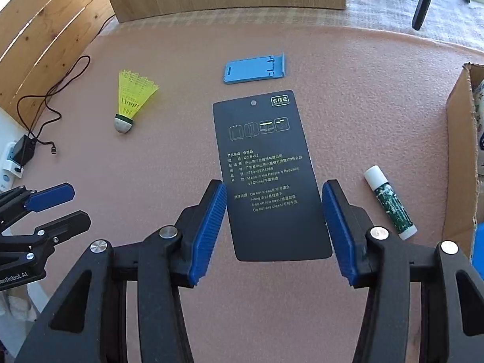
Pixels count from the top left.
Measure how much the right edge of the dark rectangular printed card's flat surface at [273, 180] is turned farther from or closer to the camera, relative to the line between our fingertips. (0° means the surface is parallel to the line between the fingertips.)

1° closer to the camera

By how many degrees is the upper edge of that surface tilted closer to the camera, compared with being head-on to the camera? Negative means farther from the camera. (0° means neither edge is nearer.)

-11

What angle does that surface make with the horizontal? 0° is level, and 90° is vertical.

13°

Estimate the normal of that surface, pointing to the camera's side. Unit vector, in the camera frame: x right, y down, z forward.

[-0.13, -0.19, -0.97]

